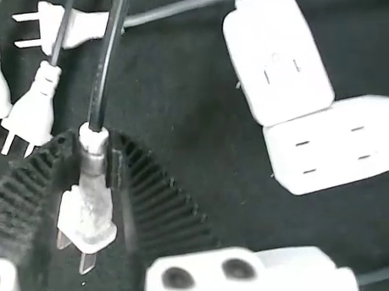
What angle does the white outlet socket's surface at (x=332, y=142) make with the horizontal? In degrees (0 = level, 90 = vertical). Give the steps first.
Normal (right, down, forward): [0.01, 0.18, -0.98]
Up: [0.00, 0.22, -0.97]
Result: 3°
